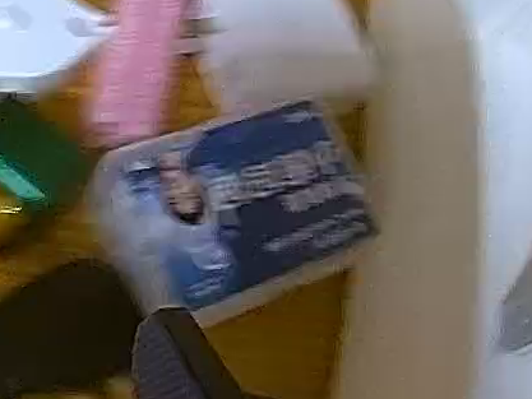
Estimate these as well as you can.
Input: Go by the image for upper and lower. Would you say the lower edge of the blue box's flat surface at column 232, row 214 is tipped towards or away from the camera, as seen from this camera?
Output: towards
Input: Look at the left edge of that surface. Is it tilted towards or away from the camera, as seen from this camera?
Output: towards
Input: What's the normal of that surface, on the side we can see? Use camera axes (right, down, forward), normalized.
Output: x=0.43, y=-0.38, z=-0.82
